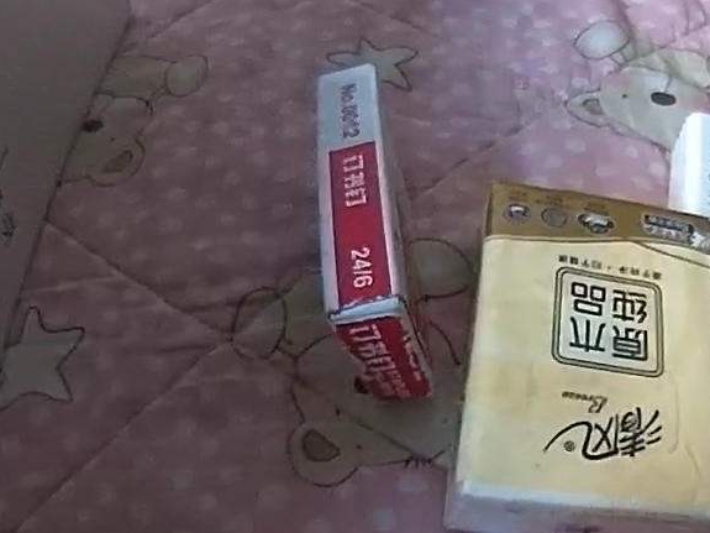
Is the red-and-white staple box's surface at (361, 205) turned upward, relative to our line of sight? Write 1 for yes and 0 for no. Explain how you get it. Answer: Normal (right, down, forward): (-0.26, -0.57, -0.78)
Result: 1
